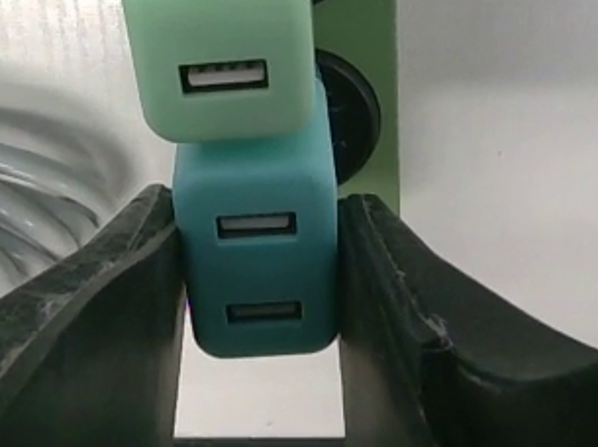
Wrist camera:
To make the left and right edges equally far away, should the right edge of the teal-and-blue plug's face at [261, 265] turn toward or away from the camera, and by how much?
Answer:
0°
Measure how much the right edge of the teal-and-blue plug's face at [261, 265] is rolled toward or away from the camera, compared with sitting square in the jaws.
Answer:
away by 1°
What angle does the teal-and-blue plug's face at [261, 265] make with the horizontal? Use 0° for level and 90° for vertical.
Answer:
2°
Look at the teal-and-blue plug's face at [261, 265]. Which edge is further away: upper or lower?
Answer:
lower
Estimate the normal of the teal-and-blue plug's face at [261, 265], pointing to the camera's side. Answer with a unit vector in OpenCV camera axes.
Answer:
(0.04, 0.59, -0.81)
